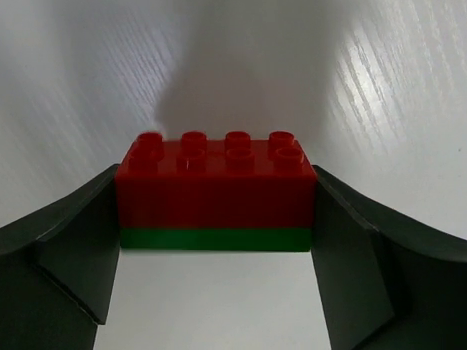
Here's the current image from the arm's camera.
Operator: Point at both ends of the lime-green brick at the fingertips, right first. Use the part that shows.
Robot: (311,241) and (119,238)
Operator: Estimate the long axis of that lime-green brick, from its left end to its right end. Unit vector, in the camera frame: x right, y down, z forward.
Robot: [1.00, 0.01, 0.01]
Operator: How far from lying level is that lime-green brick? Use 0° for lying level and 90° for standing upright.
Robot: 5°
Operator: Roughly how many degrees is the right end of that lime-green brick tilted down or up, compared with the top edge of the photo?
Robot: down by 1°
